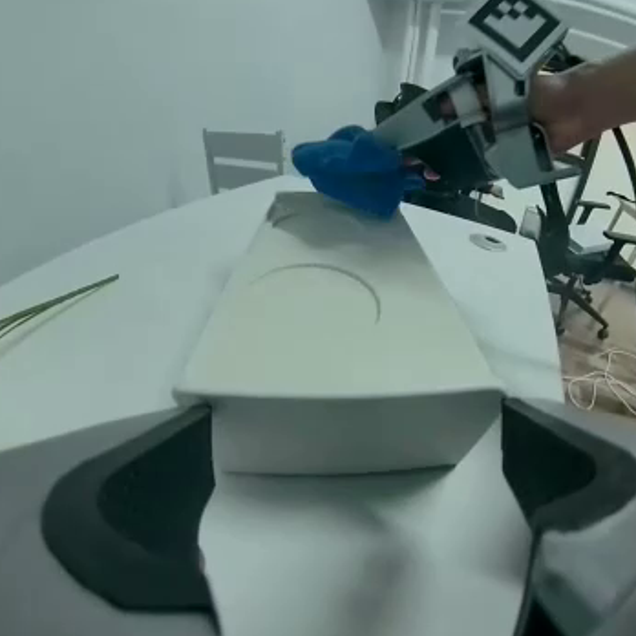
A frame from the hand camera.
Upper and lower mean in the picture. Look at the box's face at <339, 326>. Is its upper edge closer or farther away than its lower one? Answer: farther away
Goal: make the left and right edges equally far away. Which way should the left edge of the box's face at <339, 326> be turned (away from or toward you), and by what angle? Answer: turn it away from me by 4°
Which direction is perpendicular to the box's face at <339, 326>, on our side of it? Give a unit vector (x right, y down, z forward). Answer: x=0.00, y=-0.74, z=-0.67
